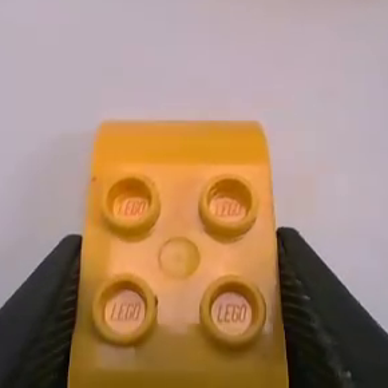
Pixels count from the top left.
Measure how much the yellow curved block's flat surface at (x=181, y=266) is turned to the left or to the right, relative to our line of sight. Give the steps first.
Normal (right, down, forward): x=0.01, y=-0.30, z=-0.96
Result: left by 1°
